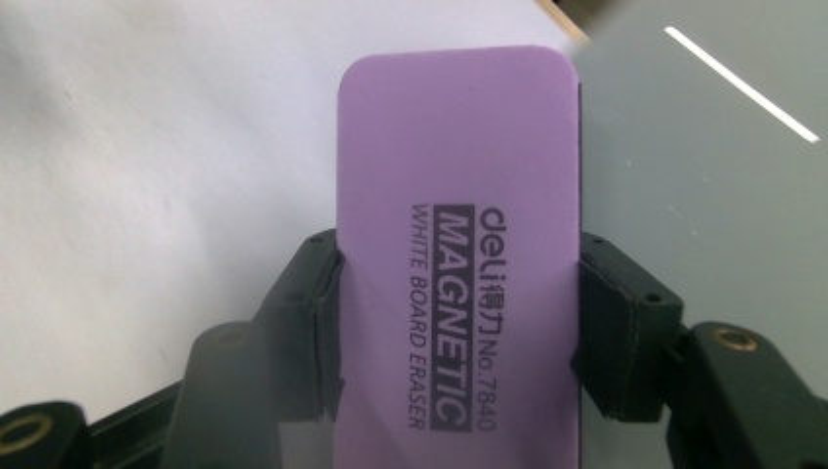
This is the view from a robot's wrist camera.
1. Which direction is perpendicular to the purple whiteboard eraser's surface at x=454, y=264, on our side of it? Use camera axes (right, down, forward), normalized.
[-0.12, -0.04, -0.99]
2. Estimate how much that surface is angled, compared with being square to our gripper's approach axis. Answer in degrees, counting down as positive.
-21
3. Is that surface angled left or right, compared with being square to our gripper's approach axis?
Left
